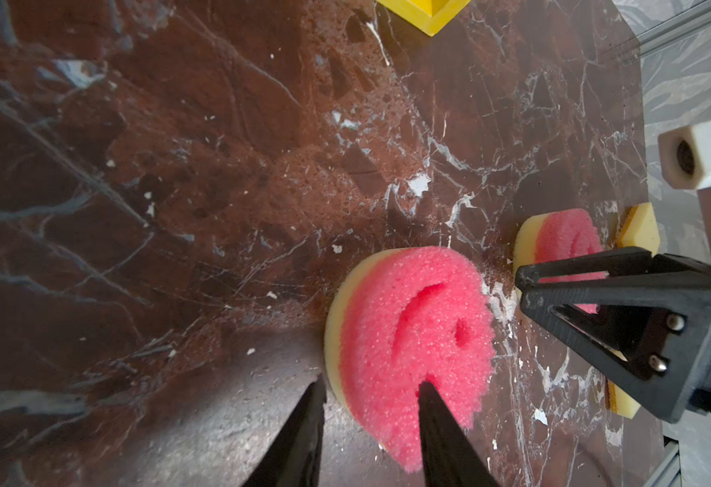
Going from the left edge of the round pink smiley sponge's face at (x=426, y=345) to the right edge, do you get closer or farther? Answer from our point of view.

Farther

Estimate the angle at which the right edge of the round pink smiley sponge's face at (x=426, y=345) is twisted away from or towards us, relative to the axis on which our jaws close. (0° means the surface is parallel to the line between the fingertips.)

Away from us by 31 degrees

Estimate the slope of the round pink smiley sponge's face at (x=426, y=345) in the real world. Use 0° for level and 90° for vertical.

0 degrees

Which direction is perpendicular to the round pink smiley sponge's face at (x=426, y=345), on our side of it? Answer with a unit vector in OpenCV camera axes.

[0.48, -0.06, -0.87]

